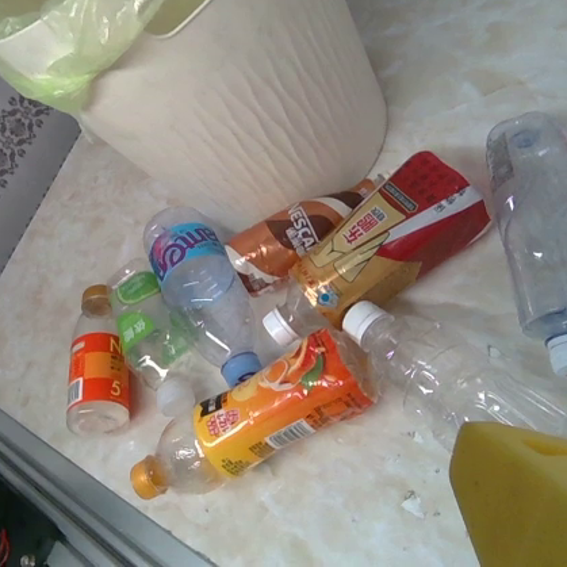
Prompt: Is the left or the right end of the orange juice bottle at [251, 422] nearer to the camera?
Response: the right end

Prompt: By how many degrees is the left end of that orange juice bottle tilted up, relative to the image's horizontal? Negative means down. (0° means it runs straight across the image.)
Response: -31

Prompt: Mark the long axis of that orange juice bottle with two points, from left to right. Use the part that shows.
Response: [135, 491] and [363, 354]

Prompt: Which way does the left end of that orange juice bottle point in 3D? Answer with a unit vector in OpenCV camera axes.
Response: [-0.80, 0.56, 0.22]

